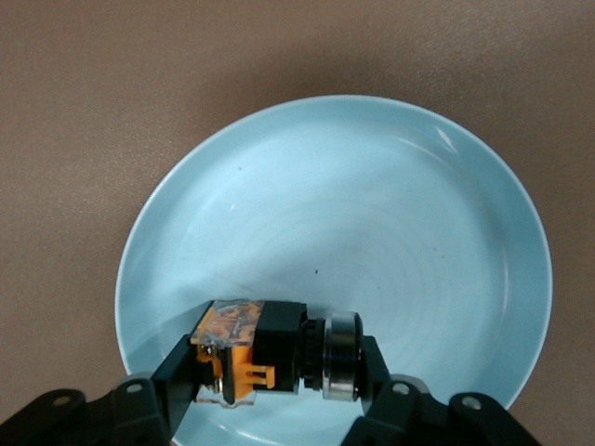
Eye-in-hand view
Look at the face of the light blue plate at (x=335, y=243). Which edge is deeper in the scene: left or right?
Right.

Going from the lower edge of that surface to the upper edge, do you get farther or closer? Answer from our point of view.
Closer.

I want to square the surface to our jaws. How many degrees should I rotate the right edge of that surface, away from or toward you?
Turn it toward me by 5 degrees.

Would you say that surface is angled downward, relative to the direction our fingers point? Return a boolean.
True

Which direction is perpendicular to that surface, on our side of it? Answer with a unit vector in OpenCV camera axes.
(0.07, 0.25, -0.97)

